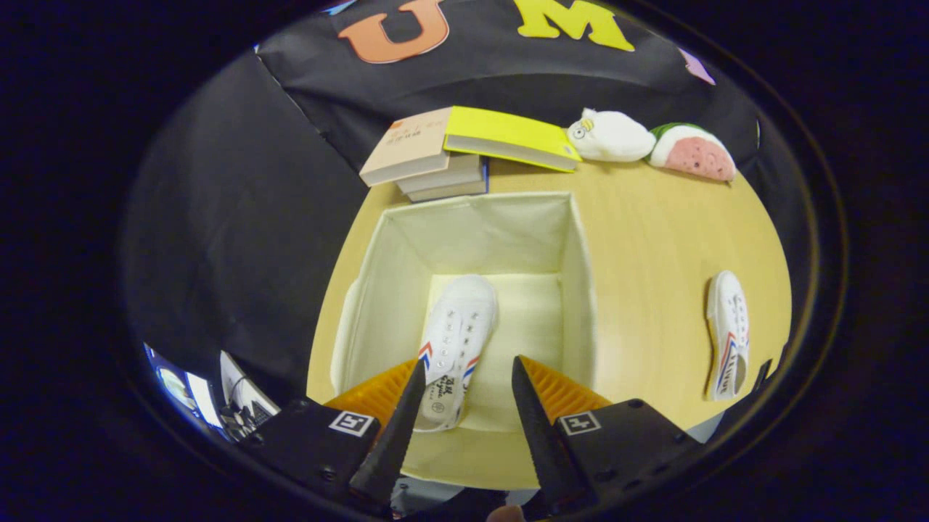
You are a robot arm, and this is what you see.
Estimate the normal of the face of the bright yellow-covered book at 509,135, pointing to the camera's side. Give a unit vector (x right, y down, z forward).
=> (0.17, -0.41, -0.90)
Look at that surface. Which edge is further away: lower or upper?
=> Upper
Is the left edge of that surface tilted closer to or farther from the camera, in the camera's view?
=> Closer
